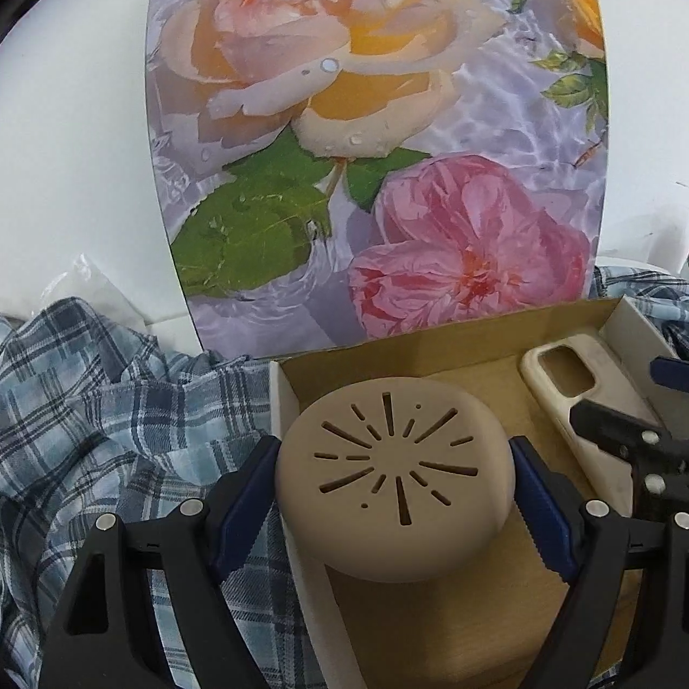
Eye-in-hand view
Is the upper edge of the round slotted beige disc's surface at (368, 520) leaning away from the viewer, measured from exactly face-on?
yes

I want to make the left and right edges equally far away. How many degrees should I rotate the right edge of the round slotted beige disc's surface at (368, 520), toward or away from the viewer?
turn it away from the viewer by 4°

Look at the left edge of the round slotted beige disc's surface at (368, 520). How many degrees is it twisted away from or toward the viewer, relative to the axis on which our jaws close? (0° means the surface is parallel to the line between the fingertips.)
away from the viewer by 1°

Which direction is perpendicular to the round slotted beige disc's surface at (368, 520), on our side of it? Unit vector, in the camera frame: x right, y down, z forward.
x=-0.10, y=-0.82, z=-0.57

